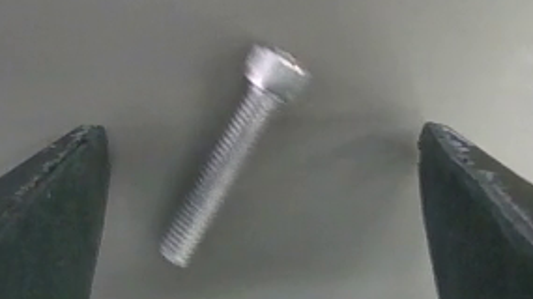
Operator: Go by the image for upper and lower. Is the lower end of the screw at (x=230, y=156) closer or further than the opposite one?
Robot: Further
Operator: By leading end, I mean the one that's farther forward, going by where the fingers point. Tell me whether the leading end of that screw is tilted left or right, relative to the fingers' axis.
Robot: Right
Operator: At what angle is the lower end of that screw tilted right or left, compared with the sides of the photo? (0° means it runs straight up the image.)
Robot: 30 degrees left
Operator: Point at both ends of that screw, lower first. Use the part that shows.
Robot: (x=170, y=261) and (x=288, y=54)
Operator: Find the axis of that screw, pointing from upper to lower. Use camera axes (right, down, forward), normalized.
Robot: (-0.50, 0.86, 0.15)
